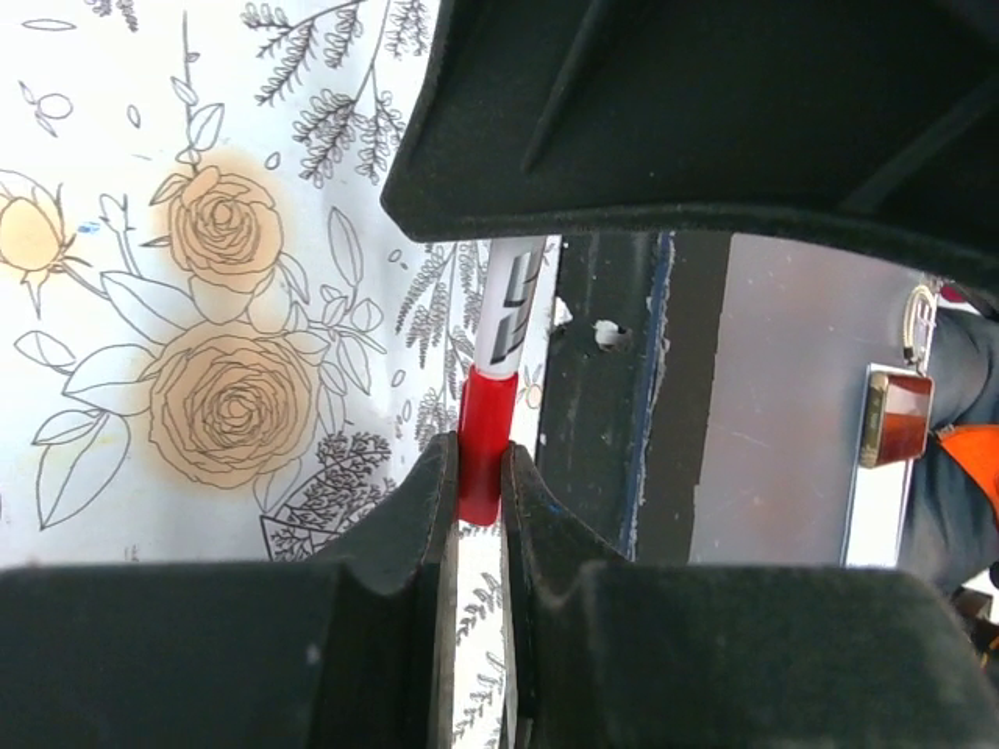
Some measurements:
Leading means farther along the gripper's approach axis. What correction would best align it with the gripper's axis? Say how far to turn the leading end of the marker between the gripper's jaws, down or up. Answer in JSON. {"turn": "down", "degrees": 70}
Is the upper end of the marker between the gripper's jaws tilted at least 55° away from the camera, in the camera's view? No
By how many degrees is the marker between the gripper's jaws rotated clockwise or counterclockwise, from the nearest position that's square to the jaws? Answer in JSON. {"direction": "clockwise", "degrees": 8}
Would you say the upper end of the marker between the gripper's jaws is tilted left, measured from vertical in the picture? No
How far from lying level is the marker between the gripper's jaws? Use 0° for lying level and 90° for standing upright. 22°
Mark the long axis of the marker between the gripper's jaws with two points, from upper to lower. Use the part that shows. (517,233) and (469,523)
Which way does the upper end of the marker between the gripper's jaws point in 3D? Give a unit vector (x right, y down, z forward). x=0.15, y=-0.86, z=-0.49
